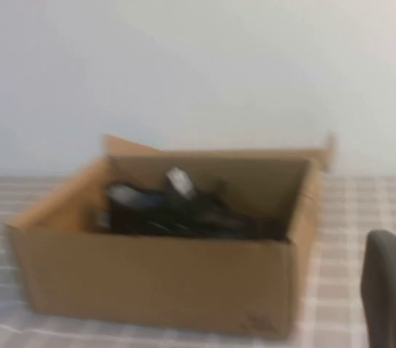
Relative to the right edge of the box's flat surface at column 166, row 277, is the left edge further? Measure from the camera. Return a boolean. true
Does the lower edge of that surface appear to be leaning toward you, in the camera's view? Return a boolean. false
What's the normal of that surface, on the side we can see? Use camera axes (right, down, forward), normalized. (-0.26, 0.43, -0.86)
